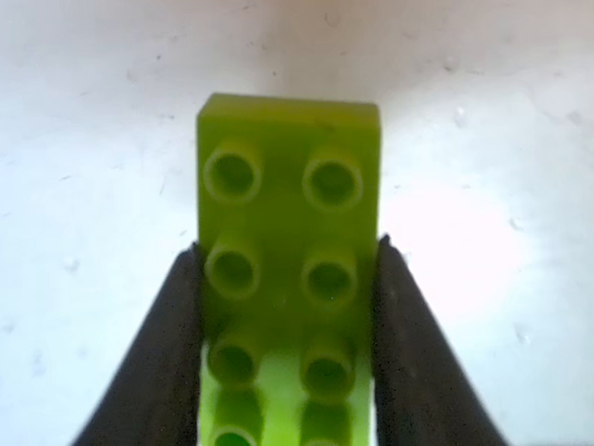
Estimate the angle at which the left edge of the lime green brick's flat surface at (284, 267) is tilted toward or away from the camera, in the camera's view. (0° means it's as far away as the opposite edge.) away by 5°
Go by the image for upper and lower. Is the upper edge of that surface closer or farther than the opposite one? closer
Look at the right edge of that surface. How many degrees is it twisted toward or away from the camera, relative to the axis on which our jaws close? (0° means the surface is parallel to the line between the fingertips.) toward by 5°
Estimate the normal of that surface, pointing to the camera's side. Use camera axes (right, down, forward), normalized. x=-0.06, y=0.41, z=-0.91
